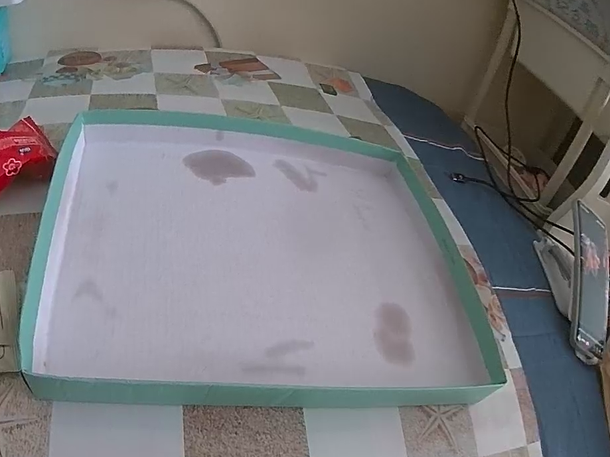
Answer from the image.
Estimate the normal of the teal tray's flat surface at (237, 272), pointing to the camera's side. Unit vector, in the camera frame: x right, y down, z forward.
(0.33, -0.69, -0.64)
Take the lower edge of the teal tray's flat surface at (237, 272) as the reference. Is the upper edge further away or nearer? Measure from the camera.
further away
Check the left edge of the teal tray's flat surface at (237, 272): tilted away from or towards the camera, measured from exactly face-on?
towards
